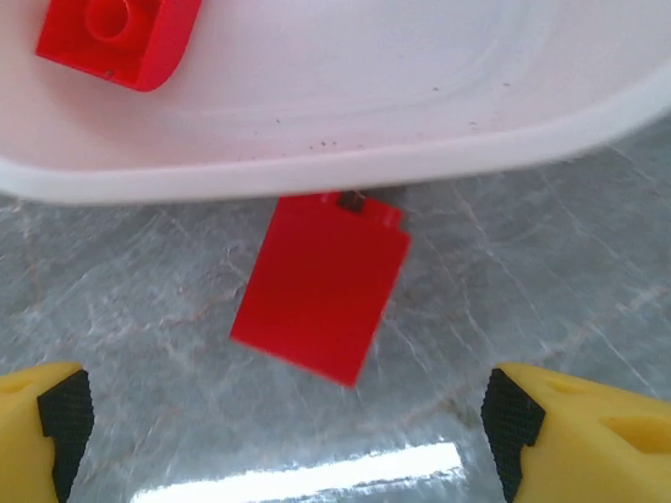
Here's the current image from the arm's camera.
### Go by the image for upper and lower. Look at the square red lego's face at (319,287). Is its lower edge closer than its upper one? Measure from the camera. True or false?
false

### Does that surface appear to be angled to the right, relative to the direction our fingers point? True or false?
false

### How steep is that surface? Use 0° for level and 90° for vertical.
2°

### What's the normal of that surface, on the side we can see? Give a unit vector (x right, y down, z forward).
x=-0.06, y=0.12, z=-0.99

